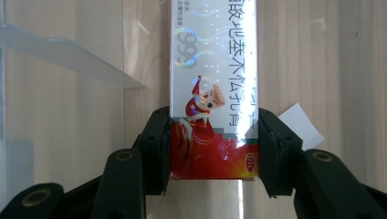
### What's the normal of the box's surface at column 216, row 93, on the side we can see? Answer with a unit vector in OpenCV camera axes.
[-0.03, -0.05, -1.00]

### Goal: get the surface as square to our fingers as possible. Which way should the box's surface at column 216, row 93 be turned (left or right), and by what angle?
Turn it 2 deg right

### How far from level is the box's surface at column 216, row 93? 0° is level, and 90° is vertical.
4 deg

